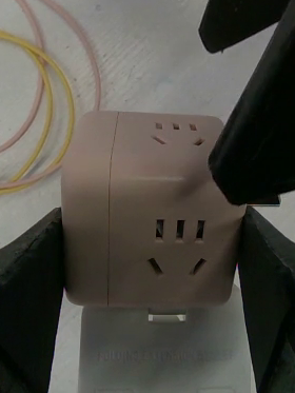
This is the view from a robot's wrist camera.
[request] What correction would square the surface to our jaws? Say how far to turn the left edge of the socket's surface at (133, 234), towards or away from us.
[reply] turn it away from us by 3 deg
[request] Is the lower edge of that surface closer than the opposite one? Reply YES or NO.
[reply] NO
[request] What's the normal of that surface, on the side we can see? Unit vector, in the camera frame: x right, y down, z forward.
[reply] x=0.00, y=0.44, z=-0.90
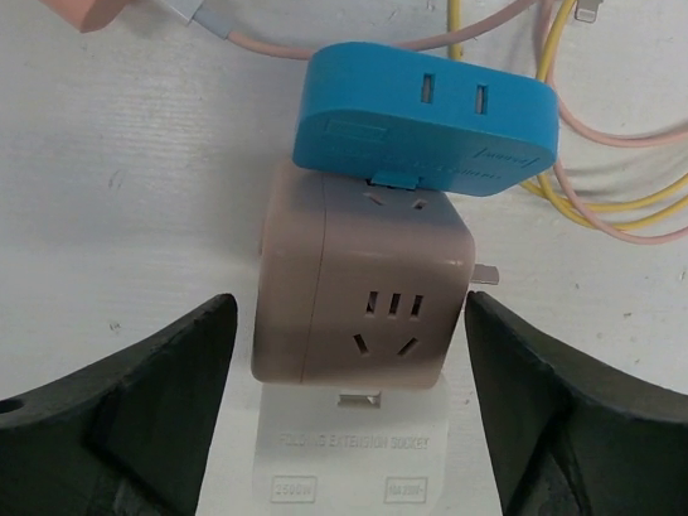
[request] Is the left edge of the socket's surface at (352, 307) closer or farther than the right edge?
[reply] closer
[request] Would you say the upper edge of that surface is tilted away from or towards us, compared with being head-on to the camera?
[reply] towards us
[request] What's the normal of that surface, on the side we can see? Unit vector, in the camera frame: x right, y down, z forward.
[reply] x=0.14, y=0.50, z=-0.85
